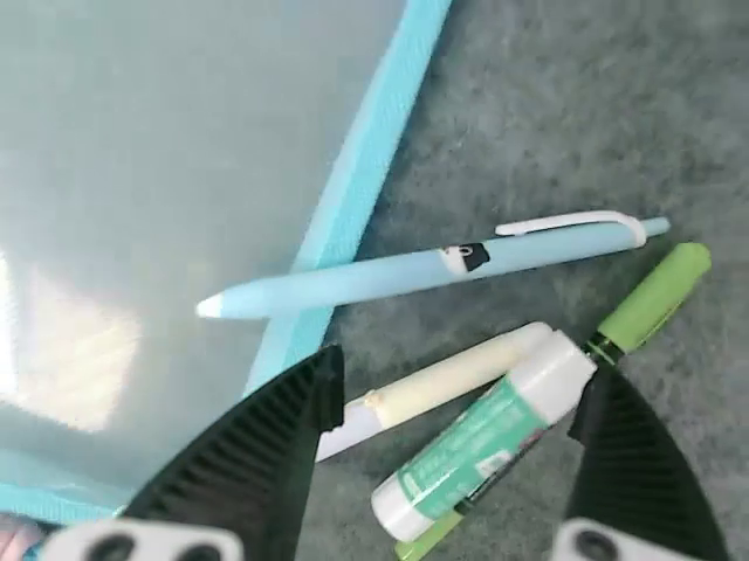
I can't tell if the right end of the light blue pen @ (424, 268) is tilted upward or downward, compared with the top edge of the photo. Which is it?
Upward
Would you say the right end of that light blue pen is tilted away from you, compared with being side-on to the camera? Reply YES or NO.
YES
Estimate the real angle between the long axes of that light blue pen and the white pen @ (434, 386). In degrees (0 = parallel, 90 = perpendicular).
17°
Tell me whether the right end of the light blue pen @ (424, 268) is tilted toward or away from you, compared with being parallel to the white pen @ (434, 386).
Away from me
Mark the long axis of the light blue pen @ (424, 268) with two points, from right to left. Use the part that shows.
(669, 218) and (196, 315)
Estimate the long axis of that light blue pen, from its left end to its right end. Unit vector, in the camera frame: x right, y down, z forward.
(0.97, -0.20, 0.16)
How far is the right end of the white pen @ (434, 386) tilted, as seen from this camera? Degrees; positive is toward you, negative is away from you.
-1
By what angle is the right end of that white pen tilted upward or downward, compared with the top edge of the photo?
Upward by 26°
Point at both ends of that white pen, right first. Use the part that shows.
(556, 325) and (311, 447)
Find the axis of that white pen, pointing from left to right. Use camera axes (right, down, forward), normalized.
(0.90, -0.44, 0.01)
